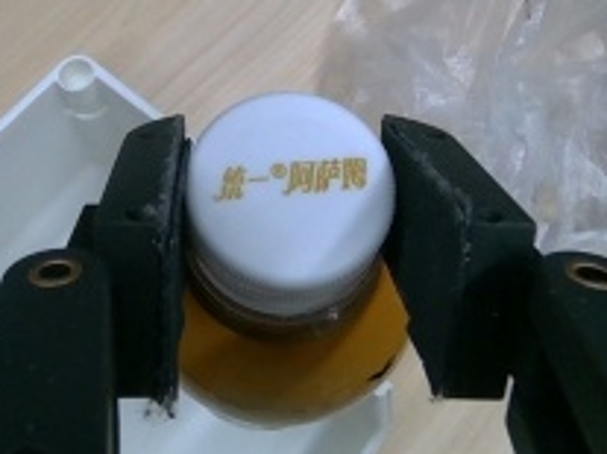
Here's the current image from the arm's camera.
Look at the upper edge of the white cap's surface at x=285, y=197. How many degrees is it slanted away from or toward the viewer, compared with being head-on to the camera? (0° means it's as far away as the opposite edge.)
26 degrees away.
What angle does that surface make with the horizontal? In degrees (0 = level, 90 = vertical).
8 degrees.
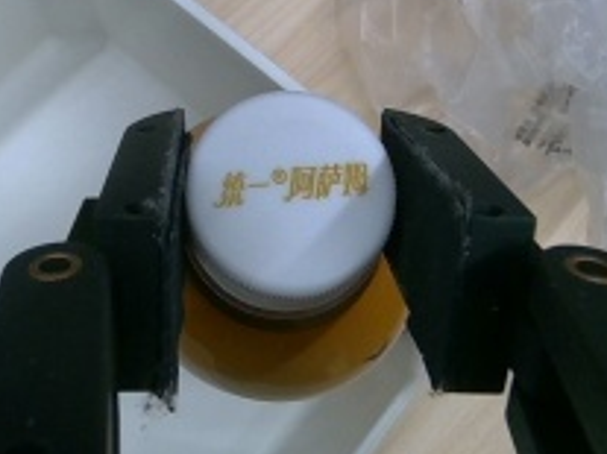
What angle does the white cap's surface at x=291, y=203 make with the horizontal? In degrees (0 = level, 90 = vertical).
7 degrees.
